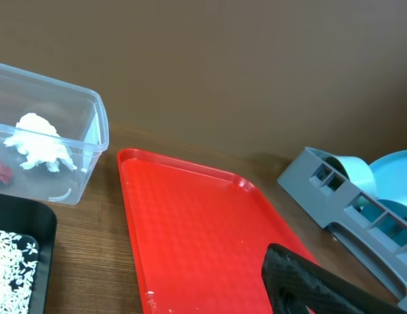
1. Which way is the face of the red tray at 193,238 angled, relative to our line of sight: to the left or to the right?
right
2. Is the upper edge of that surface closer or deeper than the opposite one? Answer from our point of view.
deeper
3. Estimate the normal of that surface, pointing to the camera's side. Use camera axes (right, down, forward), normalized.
(0.45, -0.81, -0.37)
